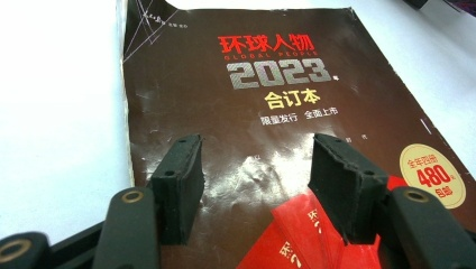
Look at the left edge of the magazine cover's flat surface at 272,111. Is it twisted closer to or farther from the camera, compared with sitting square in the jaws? Closer to the camera.
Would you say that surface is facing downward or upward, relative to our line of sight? Upward.
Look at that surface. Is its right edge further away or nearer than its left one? Further away.
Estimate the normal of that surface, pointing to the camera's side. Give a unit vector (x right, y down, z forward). (0.20, -0.47, -0.86)
